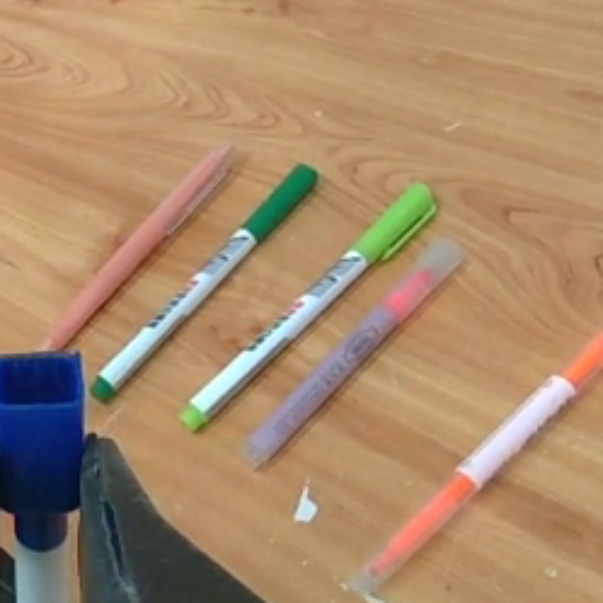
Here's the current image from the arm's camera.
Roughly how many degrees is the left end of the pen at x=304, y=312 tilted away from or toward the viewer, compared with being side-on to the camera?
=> 19° toward the viewer.
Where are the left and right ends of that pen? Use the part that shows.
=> x=184, y=423 and x=433, y=193
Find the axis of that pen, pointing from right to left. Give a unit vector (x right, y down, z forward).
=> x=-0.69, y=0.65, z=-0.32
